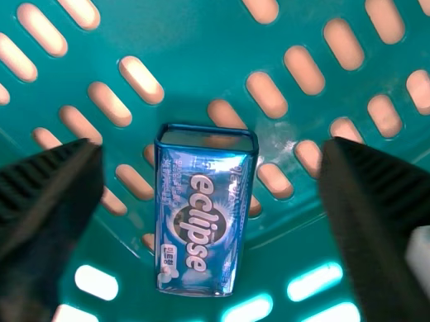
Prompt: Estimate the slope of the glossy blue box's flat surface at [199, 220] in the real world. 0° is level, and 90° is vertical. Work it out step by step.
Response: Normal (right, down, forward): x=-0.04, y=0.48, z=-0.87
Up: x=-0.04, y=0.50, z=-0.86
Result: 1°

